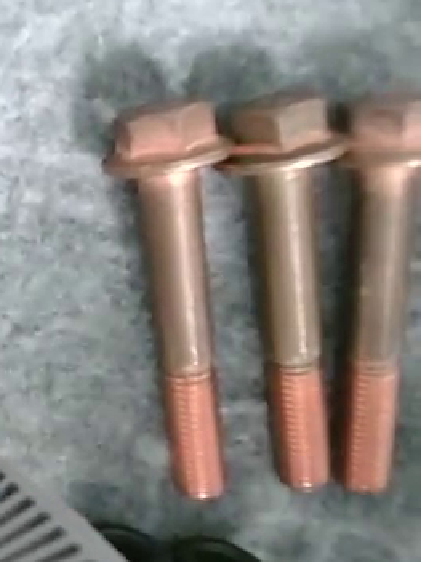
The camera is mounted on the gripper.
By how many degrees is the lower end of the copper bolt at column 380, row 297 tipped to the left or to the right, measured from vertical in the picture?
left by 3 degrees

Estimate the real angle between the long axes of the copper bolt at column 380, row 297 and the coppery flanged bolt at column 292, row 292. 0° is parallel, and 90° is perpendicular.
5 degrees

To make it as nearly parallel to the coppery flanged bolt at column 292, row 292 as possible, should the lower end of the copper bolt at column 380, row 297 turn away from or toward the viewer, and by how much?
turn it away from the viewer by 3 degrees

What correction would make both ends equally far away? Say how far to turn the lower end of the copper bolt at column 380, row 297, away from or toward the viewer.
turn it toward the viewer by 22 degrees

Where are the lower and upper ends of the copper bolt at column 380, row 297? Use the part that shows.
column 368, row 492 and column 390, row 95

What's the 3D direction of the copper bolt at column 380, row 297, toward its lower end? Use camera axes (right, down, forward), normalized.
(0.04, 0.94, 0.34)

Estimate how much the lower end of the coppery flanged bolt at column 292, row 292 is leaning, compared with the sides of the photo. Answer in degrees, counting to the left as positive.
-4

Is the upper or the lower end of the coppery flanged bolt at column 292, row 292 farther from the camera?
lower

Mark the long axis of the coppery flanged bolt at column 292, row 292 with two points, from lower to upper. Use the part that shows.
column 306, row 490 and column 277, row 94

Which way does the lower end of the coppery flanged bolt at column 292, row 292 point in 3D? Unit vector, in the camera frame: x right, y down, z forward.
(0.11, 0.92, 0.38)

